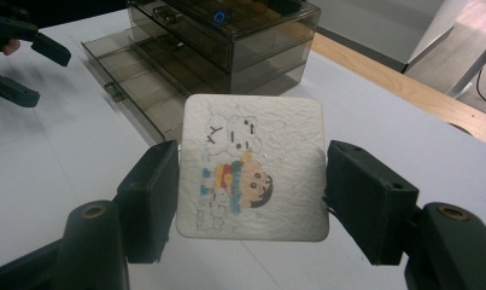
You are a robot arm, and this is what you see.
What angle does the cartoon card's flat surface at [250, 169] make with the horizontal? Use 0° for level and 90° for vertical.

28°.

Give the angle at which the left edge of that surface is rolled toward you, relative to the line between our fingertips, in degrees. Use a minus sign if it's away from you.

0

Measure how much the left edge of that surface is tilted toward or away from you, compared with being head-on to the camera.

5° toward.

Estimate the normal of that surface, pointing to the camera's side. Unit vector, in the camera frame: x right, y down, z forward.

[0.06, -0.22, -0.97]

